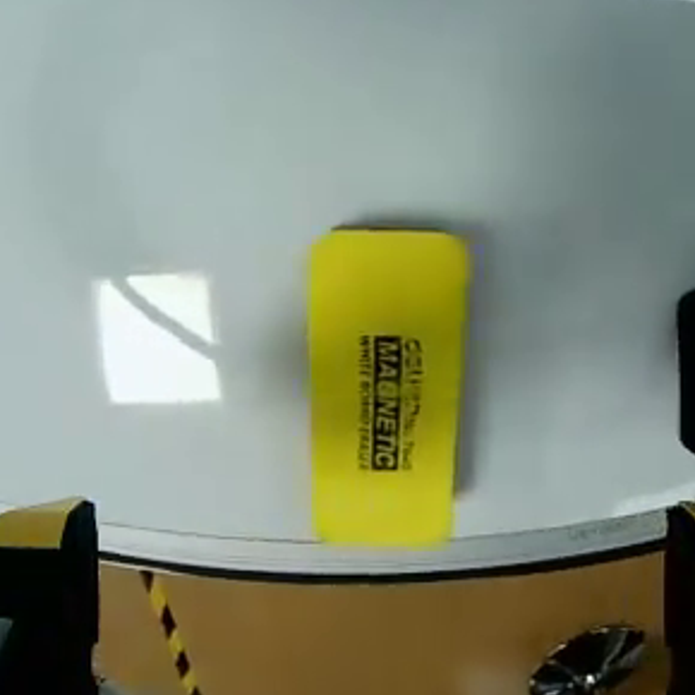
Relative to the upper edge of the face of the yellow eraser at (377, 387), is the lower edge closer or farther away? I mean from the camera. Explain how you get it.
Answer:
Normal (right, down, forward): [-0.09, 0.23, -0.97]
Result: farther away
